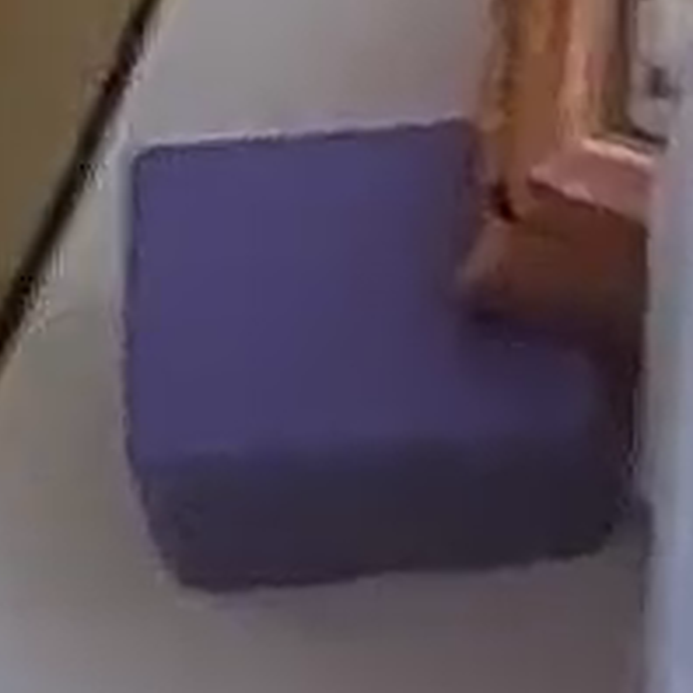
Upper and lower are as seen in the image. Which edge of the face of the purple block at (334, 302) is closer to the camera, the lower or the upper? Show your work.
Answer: Normal (right, down, forward): x=-0.09, y=-0.55, z=-0.83
Result: Lower
